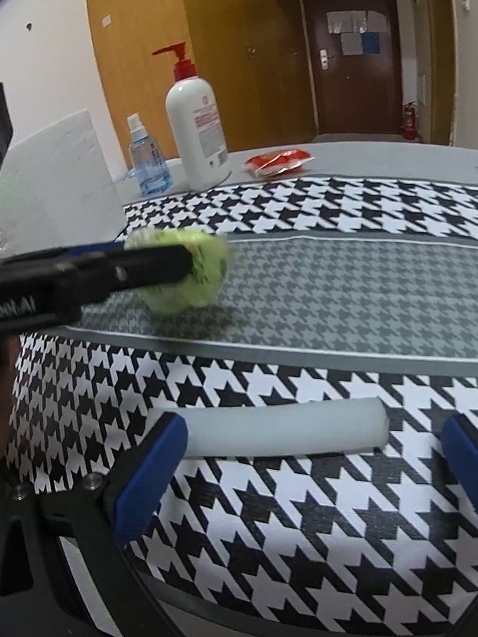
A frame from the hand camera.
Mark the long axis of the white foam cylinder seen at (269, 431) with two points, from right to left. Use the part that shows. (388, 421) and (150, 430)
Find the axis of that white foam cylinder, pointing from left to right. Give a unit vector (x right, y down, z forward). [0.94, -0.11, -0.31]
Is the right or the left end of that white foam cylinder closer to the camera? Right.
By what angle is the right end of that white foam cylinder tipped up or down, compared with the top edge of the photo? 2 degrees up.
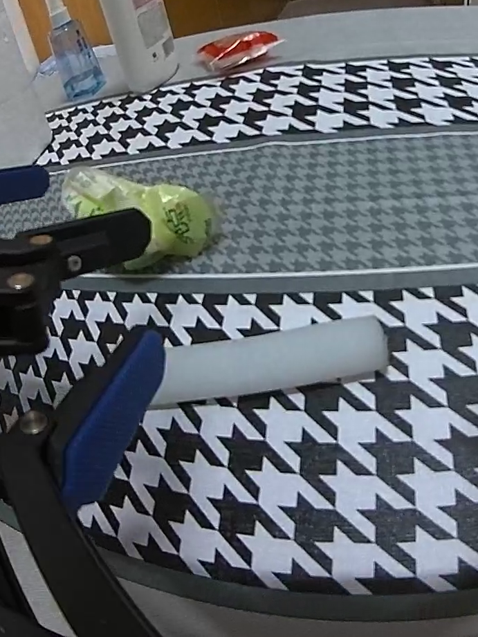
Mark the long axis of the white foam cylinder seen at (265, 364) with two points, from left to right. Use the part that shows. (144, 382) and (386, 339)
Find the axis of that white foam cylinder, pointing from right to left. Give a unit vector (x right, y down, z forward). [-0.95, 0.19, 0.24]
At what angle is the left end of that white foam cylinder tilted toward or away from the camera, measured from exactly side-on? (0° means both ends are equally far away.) 13 degrees away.
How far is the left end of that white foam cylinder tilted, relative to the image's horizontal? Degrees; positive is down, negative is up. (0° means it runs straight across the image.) 10
